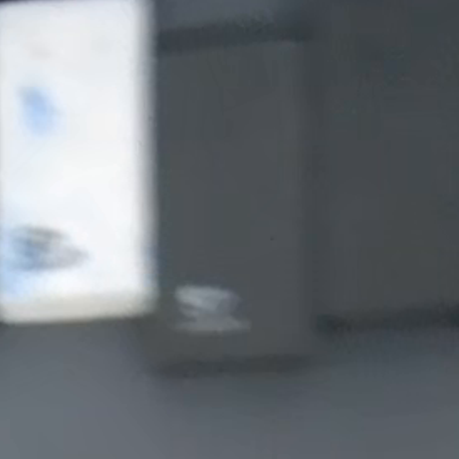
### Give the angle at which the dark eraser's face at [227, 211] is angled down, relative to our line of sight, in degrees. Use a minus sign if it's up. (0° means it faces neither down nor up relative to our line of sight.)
-23

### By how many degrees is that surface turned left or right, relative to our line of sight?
7 deg right.

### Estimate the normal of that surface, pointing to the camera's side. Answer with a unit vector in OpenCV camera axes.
x=0.12, y=-0.37, z=-0.92

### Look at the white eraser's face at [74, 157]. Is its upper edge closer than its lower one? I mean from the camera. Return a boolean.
False

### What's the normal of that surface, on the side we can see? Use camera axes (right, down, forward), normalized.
x=0.07, y=-0.37, z=-0.92

